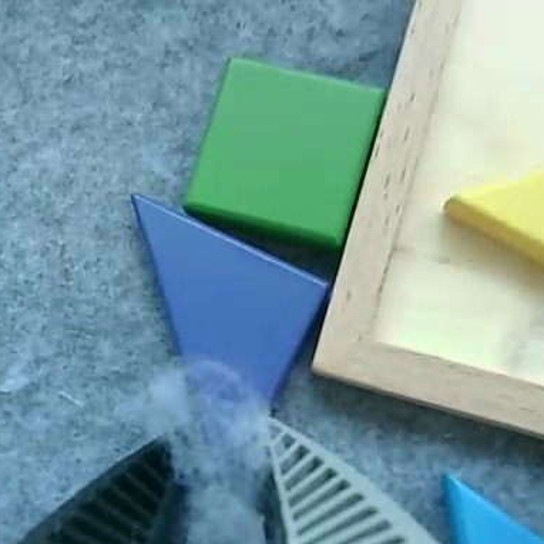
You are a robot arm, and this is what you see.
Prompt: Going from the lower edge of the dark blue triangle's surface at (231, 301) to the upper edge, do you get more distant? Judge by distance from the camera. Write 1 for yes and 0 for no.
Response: 1

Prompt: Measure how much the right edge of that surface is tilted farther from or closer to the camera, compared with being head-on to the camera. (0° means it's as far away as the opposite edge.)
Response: 7° closer to the camera

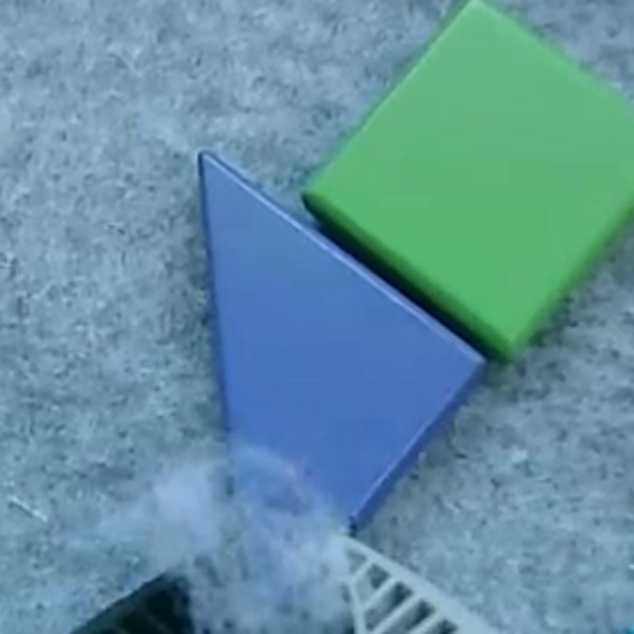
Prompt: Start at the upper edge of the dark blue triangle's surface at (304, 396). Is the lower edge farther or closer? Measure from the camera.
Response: closer

